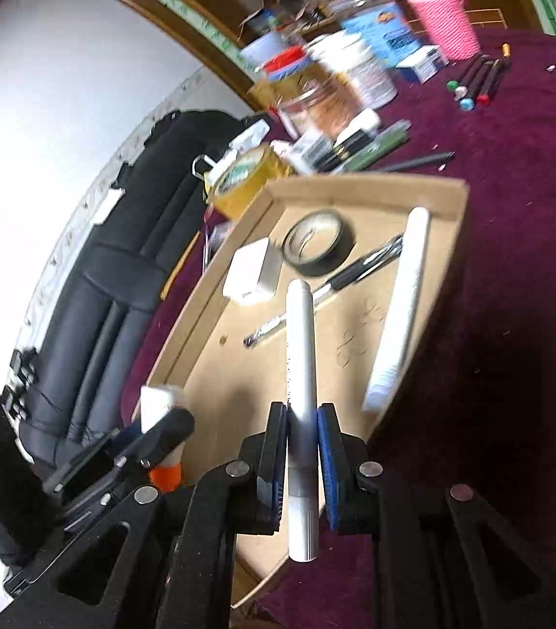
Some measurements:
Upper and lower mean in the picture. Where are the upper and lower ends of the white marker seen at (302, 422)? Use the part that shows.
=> (299, 279) and (304, 562)
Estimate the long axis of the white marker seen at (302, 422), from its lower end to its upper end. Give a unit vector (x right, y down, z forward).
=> [0.01, -0.92, 0.40]
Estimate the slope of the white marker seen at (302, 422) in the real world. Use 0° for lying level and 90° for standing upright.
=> 6°.
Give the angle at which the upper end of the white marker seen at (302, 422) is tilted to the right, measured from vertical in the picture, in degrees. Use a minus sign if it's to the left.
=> -1
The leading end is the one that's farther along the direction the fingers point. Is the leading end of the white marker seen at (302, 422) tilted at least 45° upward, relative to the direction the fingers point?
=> Yes.
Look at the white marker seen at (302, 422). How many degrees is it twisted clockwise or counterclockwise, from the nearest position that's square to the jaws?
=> 1° counterclockwise.
